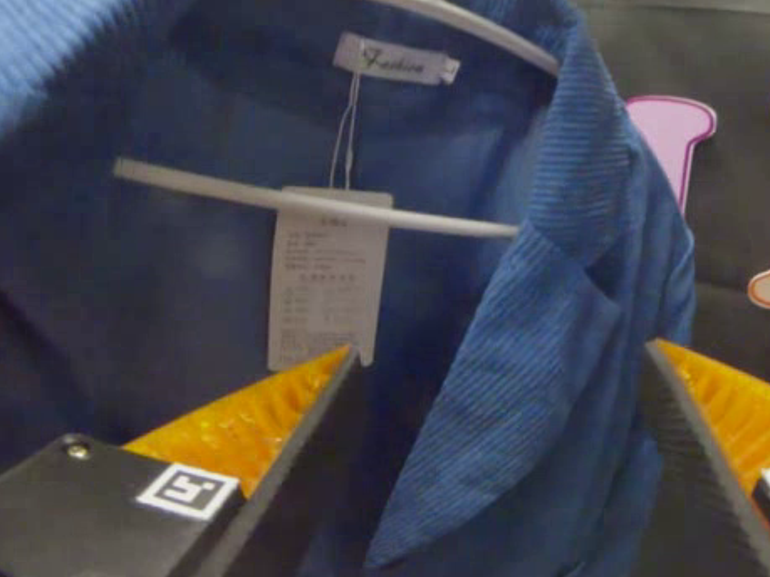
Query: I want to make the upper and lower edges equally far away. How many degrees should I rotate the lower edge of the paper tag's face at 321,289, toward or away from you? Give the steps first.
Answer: Normal (right, down, forward): (0.56, 0.20, -0.80)
Result: turn it 14 degrees toward me
